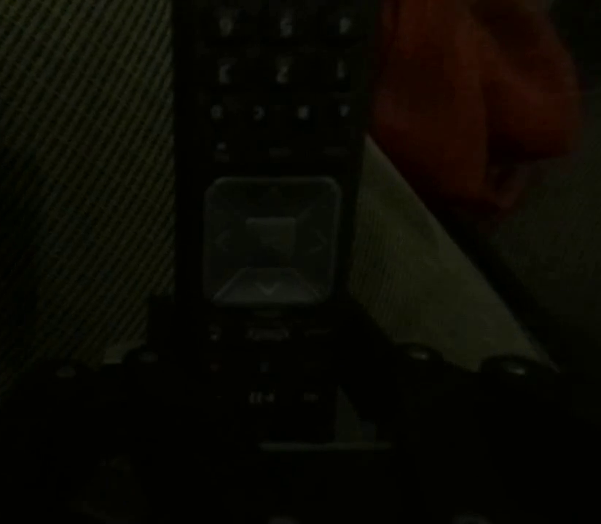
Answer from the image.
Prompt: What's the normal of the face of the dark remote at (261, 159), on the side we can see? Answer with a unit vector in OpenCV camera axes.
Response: (0.29, 0.27, -0.92)

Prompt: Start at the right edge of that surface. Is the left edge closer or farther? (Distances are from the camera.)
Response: Closer

